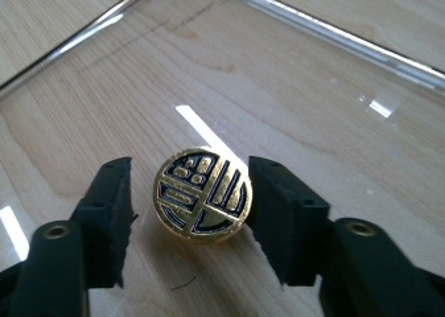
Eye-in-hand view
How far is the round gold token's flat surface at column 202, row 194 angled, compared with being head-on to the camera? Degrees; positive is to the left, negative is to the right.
-3

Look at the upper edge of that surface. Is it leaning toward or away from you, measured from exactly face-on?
away

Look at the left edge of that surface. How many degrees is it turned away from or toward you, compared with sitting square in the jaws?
5° away

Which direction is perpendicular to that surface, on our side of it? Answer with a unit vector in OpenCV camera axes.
x=0.11, y=-0.43, z=-0.90

